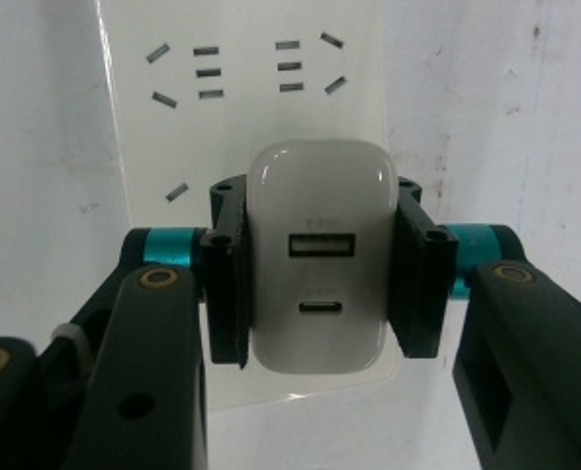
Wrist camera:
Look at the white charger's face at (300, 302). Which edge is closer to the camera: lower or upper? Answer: upper
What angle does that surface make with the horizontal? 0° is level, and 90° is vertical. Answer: 14°
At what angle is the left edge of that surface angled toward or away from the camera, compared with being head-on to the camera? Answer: away by 3°
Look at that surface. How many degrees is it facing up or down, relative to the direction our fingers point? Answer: up by 6°
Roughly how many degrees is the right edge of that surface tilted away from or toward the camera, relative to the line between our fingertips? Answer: toward by 6°
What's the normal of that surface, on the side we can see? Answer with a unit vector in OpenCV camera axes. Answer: [-0.07, 0.21, -0.98]
